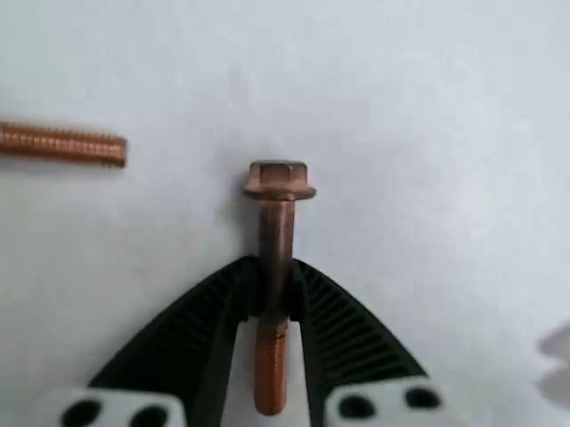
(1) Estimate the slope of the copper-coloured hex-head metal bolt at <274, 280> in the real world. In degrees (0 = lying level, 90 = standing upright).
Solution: 5°
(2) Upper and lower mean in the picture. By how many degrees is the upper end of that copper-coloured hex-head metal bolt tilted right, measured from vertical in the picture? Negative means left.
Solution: 3
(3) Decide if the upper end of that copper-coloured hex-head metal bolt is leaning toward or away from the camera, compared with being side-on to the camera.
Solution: Toward
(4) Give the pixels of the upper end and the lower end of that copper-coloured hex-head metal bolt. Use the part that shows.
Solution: <279, 160> and <268, 414>
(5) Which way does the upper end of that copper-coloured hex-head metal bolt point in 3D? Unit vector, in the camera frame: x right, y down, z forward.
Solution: (0.05, -0.98, -0.18)
